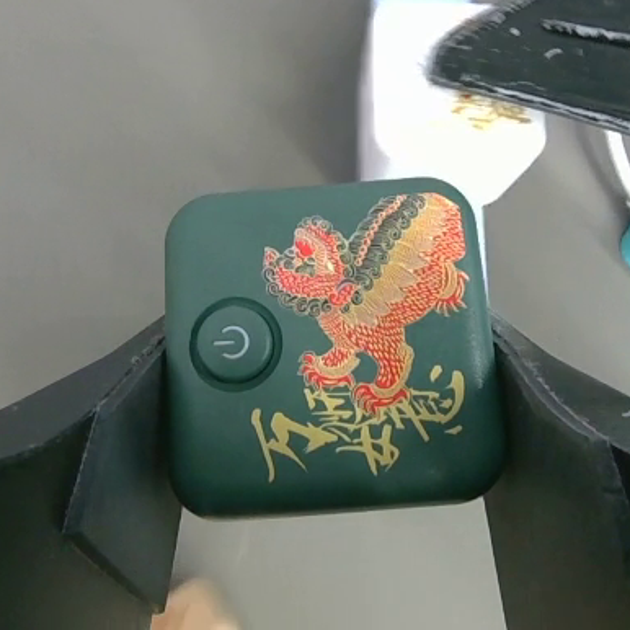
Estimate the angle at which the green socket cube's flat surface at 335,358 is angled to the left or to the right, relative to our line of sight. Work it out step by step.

Normal (right, down, forward): (-0.05, -0.17, -0.98)
Result: 1 degree left

